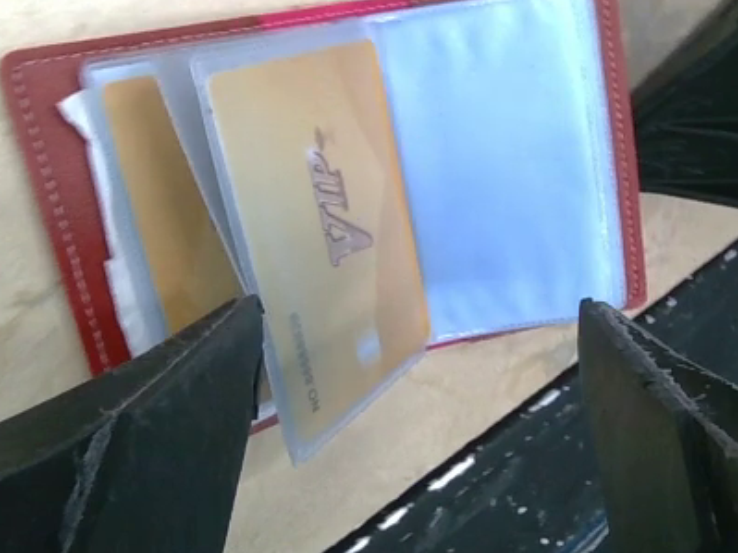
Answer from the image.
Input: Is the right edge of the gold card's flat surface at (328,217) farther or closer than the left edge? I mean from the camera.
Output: farther
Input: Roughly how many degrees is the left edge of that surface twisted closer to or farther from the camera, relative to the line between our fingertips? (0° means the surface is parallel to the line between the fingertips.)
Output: closer by 58°
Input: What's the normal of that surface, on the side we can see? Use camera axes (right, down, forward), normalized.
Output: x=0.79, y=0.02, z=-0.61
